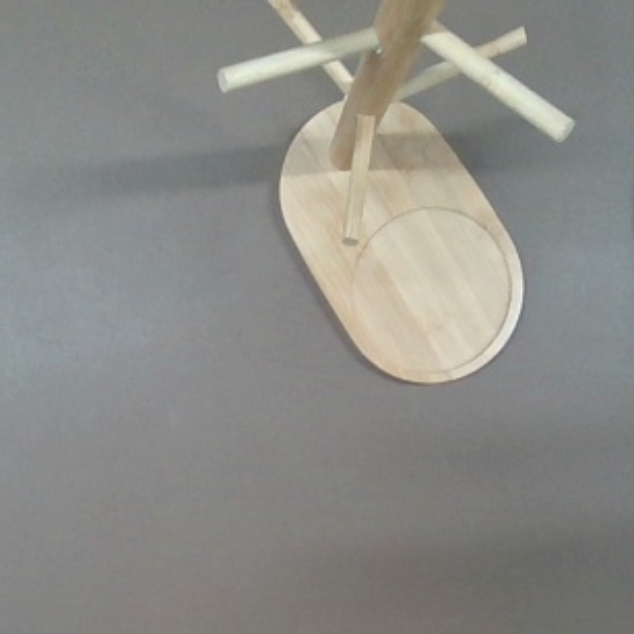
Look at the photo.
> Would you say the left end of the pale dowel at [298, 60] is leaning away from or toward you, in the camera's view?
Toward me.
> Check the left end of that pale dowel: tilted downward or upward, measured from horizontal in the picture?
Downward.
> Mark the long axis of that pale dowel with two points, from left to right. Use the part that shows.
[219, 82] and [378, 37]
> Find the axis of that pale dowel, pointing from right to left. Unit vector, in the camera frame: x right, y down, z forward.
x=-0.84, y=0.32, z=-0.44
